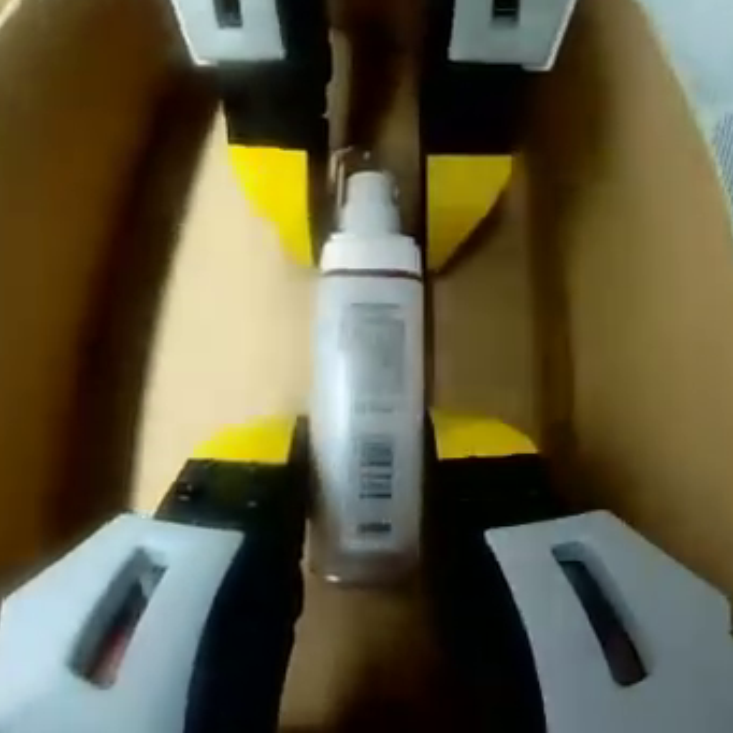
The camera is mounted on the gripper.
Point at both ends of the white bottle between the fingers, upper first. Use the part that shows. 369,172 and 365,583
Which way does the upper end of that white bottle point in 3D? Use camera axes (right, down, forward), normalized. x=0.01, y=-0.98, z=0.18
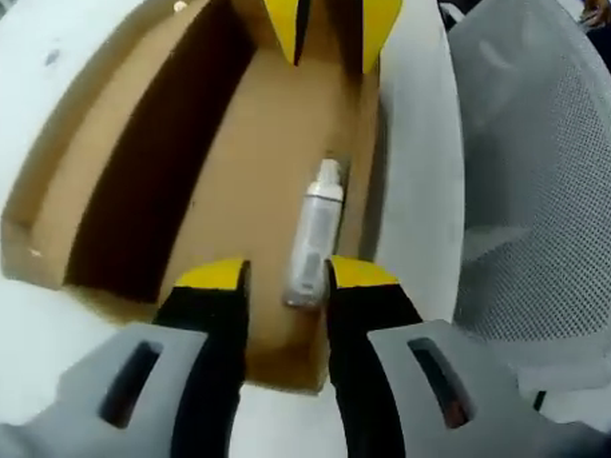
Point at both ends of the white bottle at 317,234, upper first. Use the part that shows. 334,160 and 297,307
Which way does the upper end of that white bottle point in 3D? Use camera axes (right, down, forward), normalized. x=0.24, y=-0.94, z=0.22
